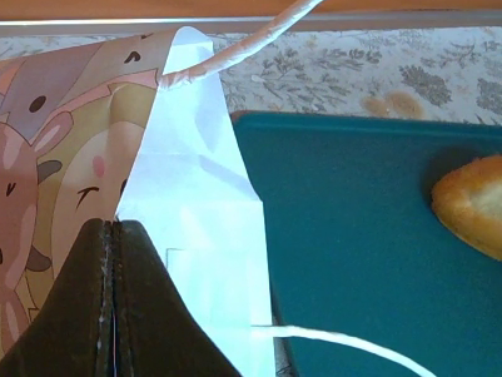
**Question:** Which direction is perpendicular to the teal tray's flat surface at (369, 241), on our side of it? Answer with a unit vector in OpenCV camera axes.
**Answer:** x=0.38, y=-0.52, z=-0.77

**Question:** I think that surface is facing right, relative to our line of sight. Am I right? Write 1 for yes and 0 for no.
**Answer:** 1

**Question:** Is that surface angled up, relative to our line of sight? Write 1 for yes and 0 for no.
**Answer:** 1

